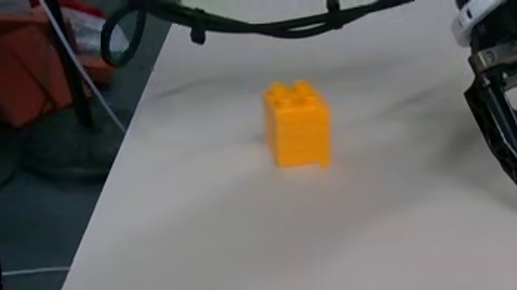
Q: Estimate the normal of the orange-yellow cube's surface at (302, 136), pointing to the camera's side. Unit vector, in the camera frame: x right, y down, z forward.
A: (0.17, 0.42, -0.89)
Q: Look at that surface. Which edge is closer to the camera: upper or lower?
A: Upper
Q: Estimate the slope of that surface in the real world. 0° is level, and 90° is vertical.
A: 87 degrees
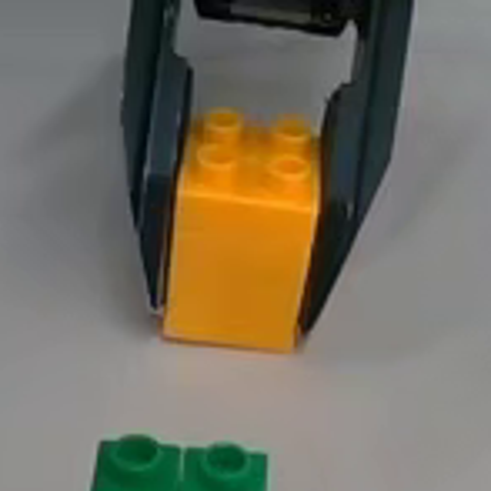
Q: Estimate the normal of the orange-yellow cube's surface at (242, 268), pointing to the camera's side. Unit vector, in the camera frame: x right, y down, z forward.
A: (-0.08, 0.49, -0.87)
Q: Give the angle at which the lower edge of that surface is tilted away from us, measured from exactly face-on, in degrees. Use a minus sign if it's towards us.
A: 30
